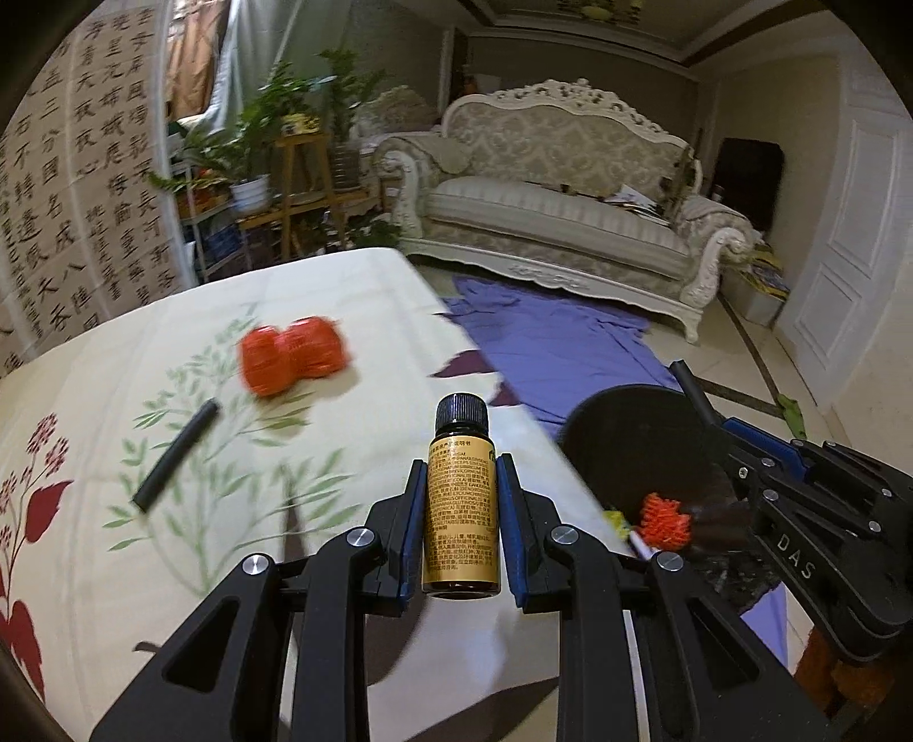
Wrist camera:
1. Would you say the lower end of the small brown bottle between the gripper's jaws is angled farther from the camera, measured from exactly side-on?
Nope
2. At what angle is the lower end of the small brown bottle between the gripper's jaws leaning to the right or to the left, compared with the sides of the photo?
Right by 1 degree
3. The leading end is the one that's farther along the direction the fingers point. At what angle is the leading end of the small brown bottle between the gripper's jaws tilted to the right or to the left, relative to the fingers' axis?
Left by 1 degree
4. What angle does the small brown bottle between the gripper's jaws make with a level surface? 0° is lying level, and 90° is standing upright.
6 degrees
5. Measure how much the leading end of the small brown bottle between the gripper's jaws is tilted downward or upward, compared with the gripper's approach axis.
Up by 34 degrees
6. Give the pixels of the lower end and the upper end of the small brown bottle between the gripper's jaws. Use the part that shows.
(464, 598) and (460, 393)
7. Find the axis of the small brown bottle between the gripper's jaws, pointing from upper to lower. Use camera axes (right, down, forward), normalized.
[0.00, 0.74, -0.67]
